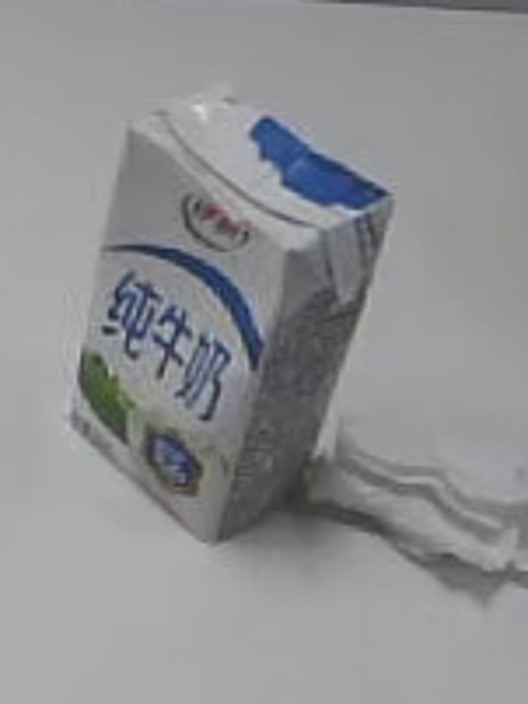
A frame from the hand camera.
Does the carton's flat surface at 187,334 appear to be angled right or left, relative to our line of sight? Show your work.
Normal (right, down, forward): x=-0.67, y=0.30, z=-0.68
Result: left

